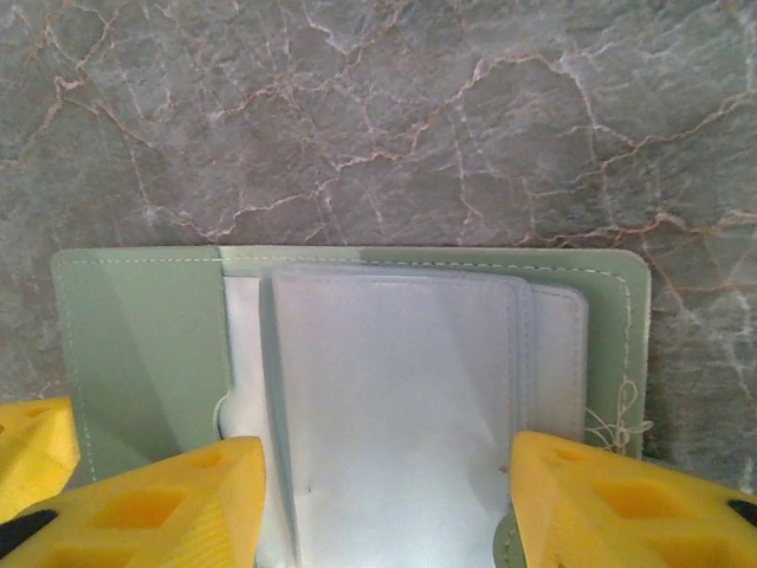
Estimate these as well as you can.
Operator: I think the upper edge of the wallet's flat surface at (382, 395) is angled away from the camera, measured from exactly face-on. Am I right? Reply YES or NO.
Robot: NO
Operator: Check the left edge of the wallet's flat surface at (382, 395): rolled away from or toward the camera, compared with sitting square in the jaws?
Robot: Away from the camera
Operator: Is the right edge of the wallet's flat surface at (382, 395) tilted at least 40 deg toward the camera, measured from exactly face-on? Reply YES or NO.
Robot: NO
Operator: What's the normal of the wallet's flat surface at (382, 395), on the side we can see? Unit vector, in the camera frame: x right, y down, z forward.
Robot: x=-0.40, y=0.15, z=-0.91
